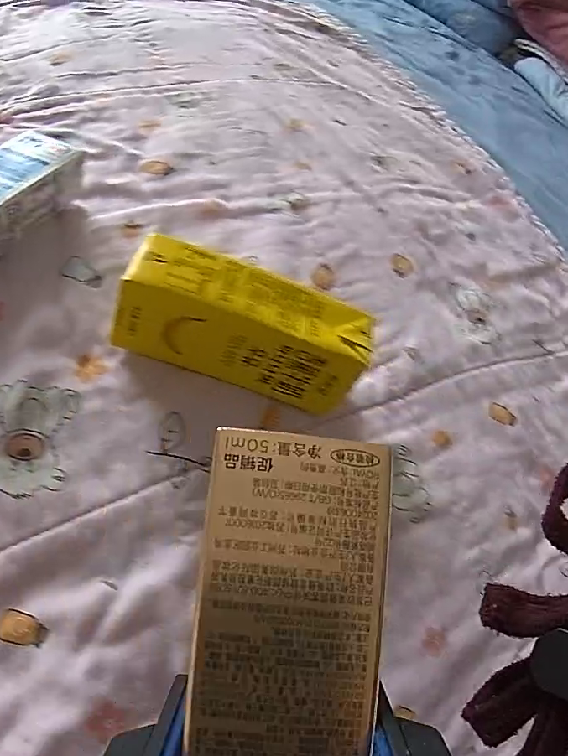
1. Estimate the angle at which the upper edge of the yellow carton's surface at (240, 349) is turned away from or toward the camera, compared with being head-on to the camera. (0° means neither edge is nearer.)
44° toward.
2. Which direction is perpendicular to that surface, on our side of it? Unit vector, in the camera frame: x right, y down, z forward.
x=-0.13, y=0.72, z=-0.68
